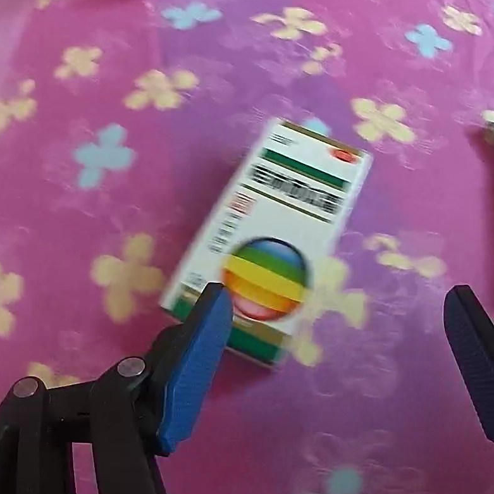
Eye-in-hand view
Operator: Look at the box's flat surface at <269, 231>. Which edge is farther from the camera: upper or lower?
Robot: Upper.
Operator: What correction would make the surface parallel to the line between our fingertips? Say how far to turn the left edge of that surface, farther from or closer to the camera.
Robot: Turn it 8 deg farther from the camera.
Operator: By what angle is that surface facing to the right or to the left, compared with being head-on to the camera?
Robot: 0 deg.
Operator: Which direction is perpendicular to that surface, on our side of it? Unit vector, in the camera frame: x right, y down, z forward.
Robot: [-0.06, -0.38, -0.92]
